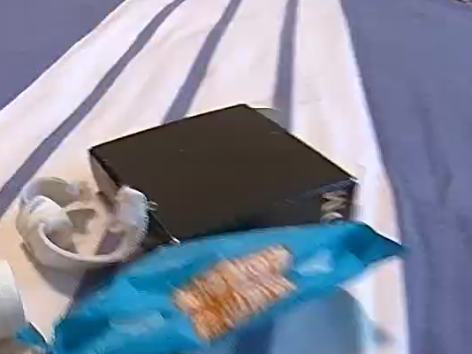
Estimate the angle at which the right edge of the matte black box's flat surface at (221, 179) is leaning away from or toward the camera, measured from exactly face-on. away by 1 degree
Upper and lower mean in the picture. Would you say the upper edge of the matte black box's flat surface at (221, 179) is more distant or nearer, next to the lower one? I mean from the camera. more distant
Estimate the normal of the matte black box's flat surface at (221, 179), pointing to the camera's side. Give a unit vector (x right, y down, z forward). [0.03, -0.85, -0.52]
